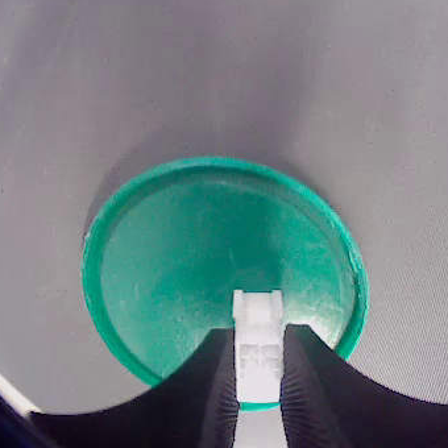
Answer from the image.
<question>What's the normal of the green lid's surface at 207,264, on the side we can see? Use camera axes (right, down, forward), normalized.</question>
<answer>[-0.07, 0.12, -0.99]</answer>
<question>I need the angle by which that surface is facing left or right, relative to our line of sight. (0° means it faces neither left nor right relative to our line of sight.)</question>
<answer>left by 7 degrees</answer>
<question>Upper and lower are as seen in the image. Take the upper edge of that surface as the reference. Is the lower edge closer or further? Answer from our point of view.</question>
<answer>further</answer>
